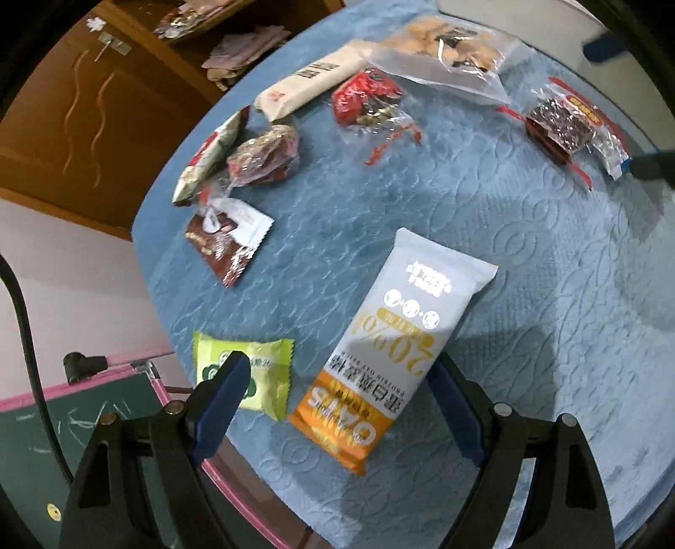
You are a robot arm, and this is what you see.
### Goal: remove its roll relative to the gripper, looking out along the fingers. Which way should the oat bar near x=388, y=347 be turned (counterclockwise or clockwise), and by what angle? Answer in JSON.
{"turn": "CCW", "degrees": 29}

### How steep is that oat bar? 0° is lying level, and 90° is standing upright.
0 deg.

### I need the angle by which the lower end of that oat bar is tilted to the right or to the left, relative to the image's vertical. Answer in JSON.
{"direction": "left", "degrees": 31}

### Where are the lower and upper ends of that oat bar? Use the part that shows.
x=318, y=450 and x=448, y=236

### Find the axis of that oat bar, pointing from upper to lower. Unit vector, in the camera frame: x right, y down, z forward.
x=-0.49, y=0.87, z=0.00

